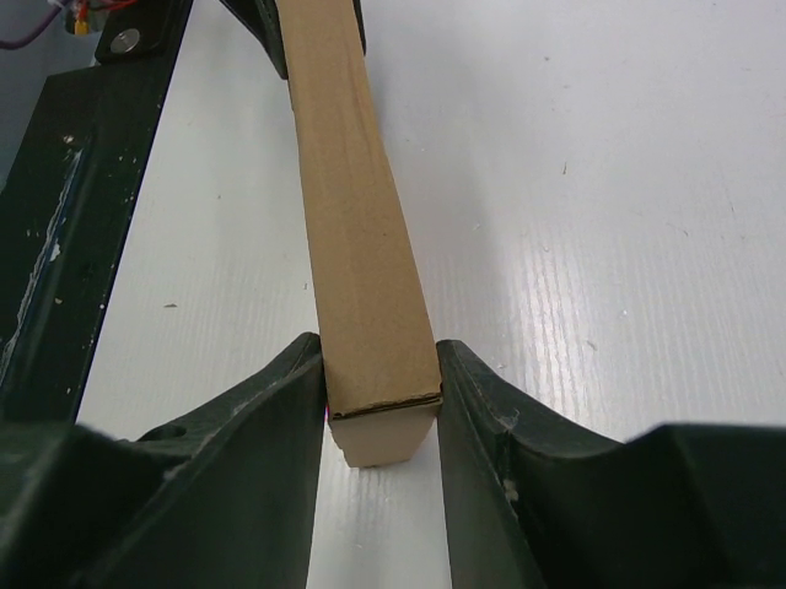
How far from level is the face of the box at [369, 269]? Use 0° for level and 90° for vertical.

13°

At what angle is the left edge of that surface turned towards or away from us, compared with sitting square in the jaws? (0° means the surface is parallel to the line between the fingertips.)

1° away from us

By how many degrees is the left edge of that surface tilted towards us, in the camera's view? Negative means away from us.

-3

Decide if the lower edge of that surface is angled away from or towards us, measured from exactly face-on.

Towards us

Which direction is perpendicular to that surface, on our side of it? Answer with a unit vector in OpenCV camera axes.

[0.00, -0.43, -0.90]

